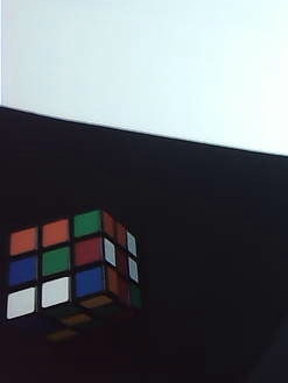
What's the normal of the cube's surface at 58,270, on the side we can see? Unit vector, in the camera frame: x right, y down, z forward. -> x=-0.34, y=-0.42, z=-0.84
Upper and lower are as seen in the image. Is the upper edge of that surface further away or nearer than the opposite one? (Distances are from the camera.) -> further away
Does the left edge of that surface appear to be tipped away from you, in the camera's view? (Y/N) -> Y
